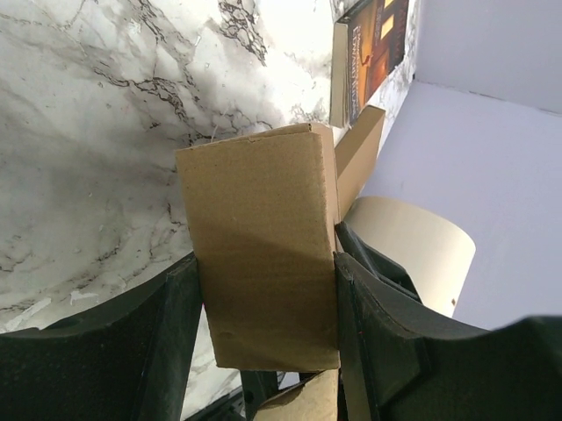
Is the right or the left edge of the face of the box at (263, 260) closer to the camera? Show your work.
Normal (right, down, forward): [-0.15, 0.25, -0.96]
Result: The right edge
